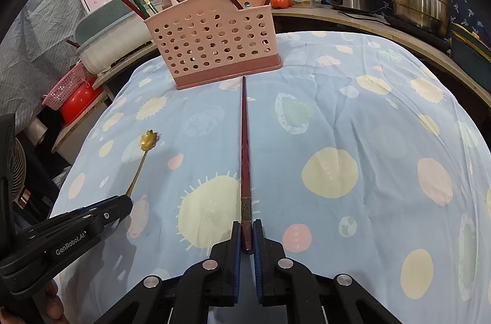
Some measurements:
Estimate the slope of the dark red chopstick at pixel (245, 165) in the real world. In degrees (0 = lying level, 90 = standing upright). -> 1°
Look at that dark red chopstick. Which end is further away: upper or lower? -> Upper
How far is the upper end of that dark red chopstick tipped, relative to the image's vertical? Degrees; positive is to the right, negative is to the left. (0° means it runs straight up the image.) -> -1
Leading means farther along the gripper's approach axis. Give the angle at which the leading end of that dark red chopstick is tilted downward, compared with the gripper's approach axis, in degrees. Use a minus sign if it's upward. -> -41
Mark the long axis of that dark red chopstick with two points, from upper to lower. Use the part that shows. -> (243, 76) and (247, 253)
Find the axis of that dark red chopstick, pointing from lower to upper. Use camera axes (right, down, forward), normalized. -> [-0.02, -0.76, 0.65]
